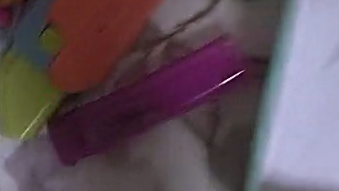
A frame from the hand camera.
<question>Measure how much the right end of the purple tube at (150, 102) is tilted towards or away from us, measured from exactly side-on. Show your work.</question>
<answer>Ends: right (243, 49); left (53, 148)
Axis, left to right (right, down, forward): [0.85, -0.50, -0.16]
Result: Towards us by 12 deg</answer>
